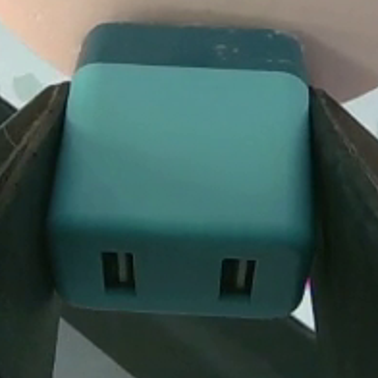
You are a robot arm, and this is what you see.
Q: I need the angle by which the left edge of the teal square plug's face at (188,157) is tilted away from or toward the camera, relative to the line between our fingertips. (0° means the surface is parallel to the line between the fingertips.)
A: 0 degrees
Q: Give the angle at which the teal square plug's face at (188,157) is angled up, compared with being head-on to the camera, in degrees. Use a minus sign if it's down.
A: 29
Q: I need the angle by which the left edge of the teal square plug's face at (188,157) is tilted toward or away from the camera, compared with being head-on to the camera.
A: 0 degrees
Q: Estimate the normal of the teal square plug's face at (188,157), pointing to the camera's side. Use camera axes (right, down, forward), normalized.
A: [0.00, -0.44, -0.90]
